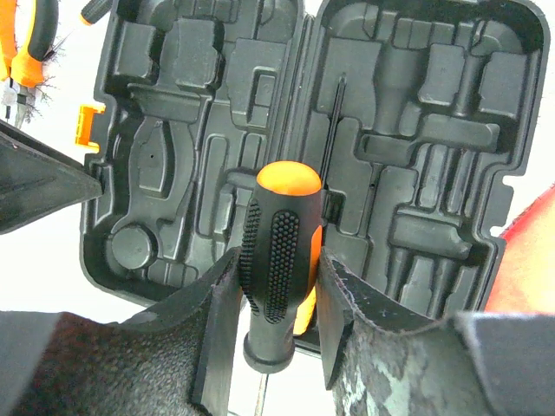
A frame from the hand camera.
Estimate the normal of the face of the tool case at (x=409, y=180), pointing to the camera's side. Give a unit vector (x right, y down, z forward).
x=-0.25, y=0.01, z=-0.97
